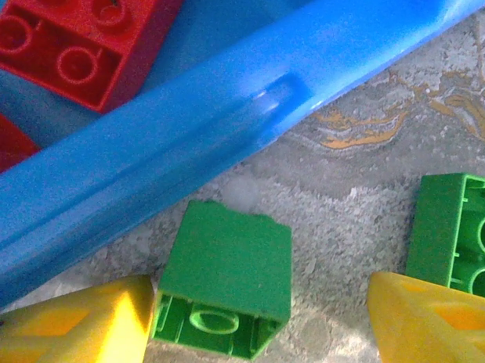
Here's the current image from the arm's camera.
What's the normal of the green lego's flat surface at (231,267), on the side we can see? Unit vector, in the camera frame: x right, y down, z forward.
[0.28, -0.69, -0.67]
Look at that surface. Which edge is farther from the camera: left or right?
right
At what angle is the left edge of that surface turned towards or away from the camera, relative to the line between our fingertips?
towards by 18 degrees
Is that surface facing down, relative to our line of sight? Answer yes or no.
no
